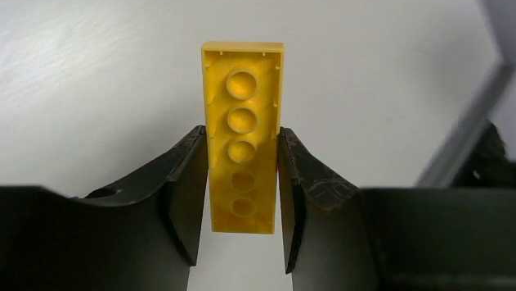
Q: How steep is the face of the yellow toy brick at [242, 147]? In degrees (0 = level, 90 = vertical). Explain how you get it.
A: Normal (right, down, forward): x=0.05, y=0.53, z=-0.84
Up: x=0.54, y=0.06, z=-0.84
Result: 40 degrees
